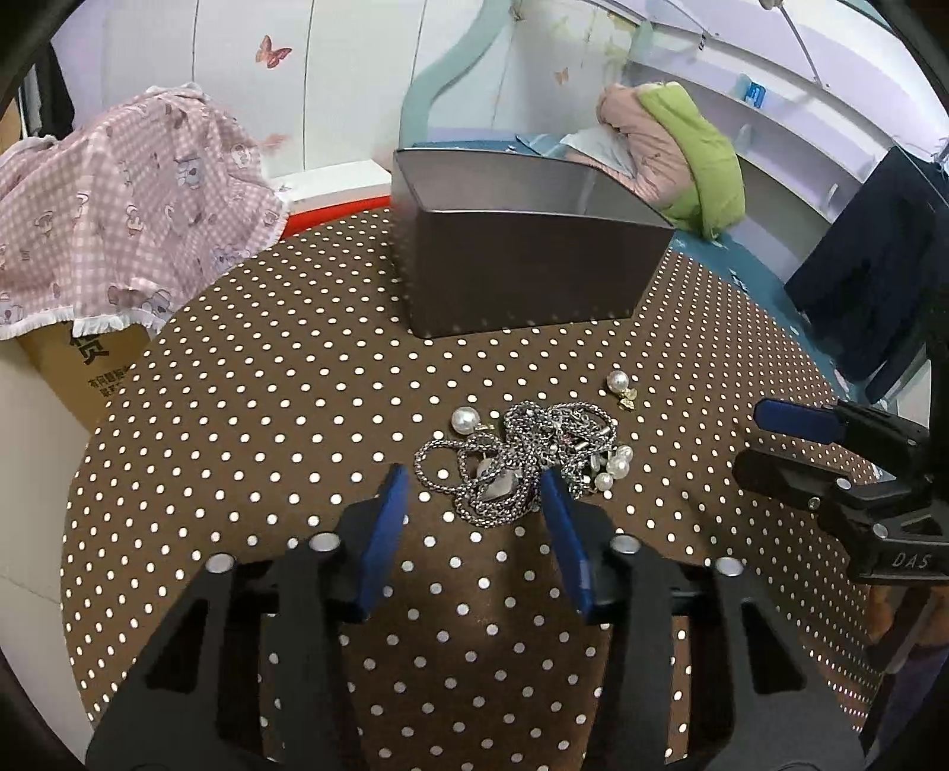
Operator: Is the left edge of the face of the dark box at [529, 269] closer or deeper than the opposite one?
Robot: Closer.
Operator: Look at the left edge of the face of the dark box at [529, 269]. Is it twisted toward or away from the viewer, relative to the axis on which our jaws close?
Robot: Toward.
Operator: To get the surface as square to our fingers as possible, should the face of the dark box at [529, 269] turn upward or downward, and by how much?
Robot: Turn it 39° up.
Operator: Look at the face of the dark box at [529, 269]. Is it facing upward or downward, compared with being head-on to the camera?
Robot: Down.
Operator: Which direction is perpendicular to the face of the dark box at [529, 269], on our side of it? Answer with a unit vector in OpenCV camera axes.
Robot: x=0.30, y=0.78, z=-0.55
